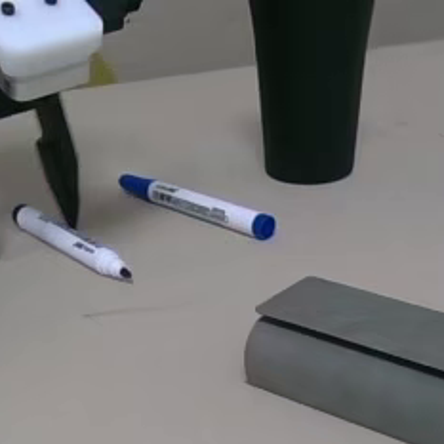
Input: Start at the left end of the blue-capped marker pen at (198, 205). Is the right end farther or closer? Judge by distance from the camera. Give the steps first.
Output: Ends: right (275, 230); left (119, 180)
Axis, left to right (right, down, forward): x=0.72, y=0.23, z=-0.66
Result: closer
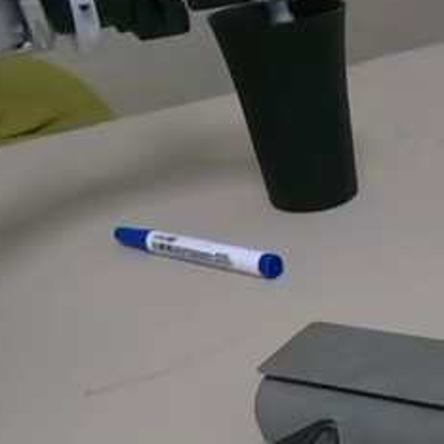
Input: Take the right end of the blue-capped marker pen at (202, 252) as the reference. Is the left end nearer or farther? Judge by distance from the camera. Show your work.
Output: Ends: left (114, 233); right (283, 269)
Axis, right to left (right, down, forward): x=-0.70, y=-0.11, z=0.70
Result: farther
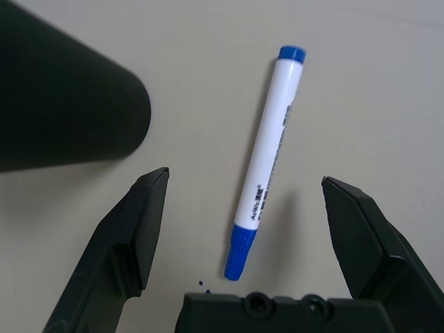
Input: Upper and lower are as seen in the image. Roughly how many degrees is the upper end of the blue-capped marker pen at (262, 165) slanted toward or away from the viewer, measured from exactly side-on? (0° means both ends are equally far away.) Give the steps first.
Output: Ends: upper (294, 46); lower (231, 280)
Axis, lower to upper (right, down, forward): x=0.24, y=-0.96, z=-0.11
Result: toward by 5°
